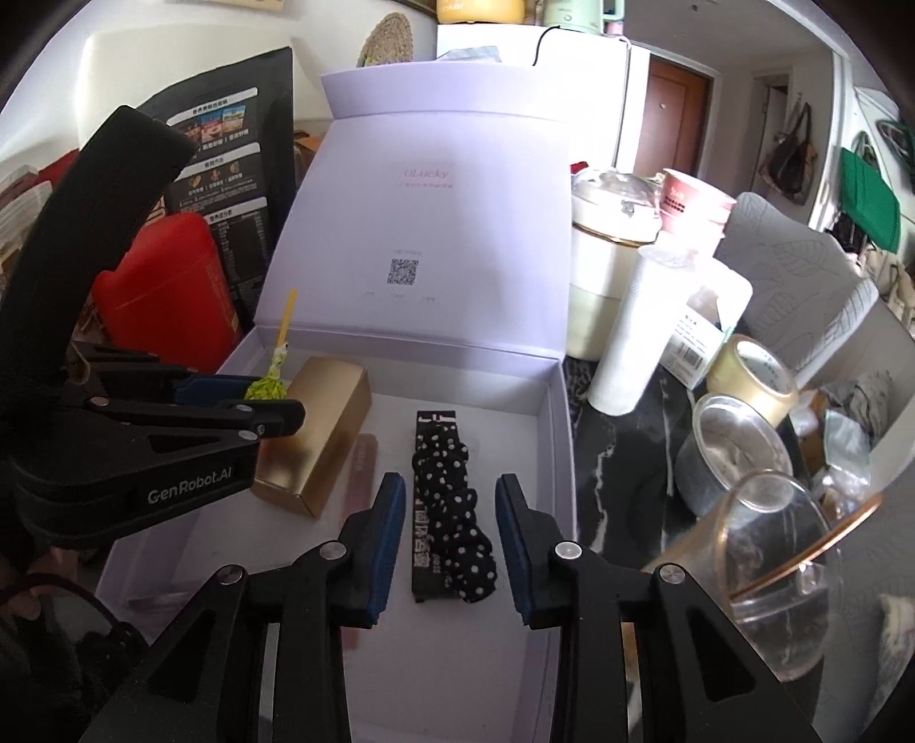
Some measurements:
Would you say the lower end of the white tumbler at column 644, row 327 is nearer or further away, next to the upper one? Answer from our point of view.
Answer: further away
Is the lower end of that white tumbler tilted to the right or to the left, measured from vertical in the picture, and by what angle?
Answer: left by 21°
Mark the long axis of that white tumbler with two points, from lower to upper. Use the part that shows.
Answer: column 607, row 415 and column 674, row 237
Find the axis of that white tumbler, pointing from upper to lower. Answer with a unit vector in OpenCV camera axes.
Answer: [-0.03, 0.76, 0.65]
